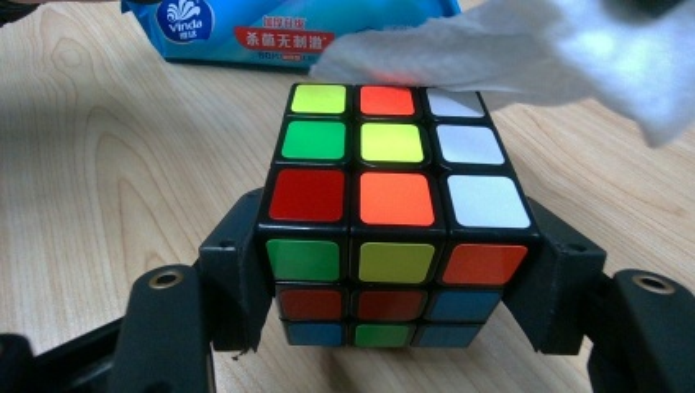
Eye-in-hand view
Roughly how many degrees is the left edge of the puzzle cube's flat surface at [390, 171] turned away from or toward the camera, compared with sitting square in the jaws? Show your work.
Normal (right, down, forward): [0.03, -0.64, -0.77]
Line between the fingertips: [1.00, 0.01, 0.01]
Result: 1° toward the camera
